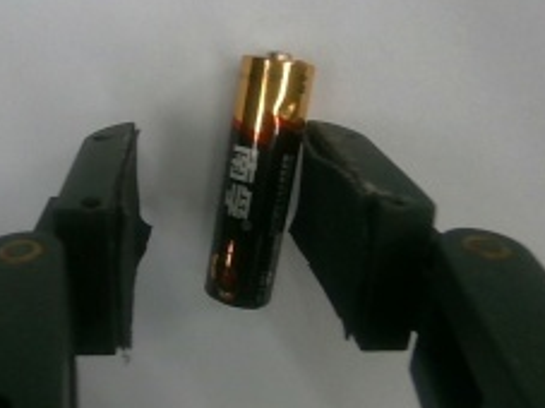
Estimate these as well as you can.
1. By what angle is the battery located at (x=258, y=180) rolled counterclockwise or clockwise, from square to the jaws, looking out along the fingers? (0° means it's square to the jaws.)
Clockwise by 8°.
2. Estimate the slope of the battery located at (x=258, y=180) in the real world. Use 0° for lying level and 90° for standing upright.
0°.
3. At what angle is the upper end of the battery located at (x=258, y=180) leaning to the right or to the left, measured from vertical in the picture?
To the right by 9°.
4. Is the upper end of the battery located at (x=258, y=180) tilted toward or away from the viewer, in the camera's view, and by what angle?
Toward the viewer by 10°.
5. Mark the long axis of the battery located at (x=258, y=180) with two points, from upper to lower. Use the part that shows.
(x=279, y=52) and (x=237, y=306)
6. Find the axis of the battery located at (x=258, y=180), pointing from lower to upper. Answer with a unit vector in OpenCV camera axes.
(0.17, -0.97, -0.20)
